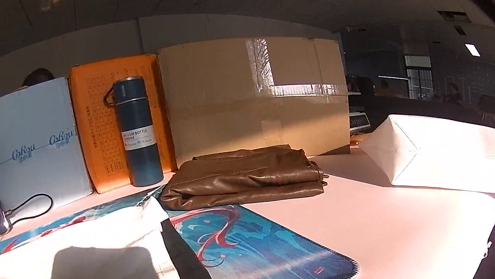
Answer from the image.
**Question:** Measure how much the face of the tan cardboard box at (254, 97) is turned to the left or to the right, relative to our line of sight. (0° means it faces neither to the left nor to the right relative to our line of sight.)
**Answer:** right by 13°

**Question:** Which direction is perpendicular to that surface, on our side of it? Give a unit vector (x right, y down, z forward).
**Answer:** x=0.20, y=0.08, z=-0.98

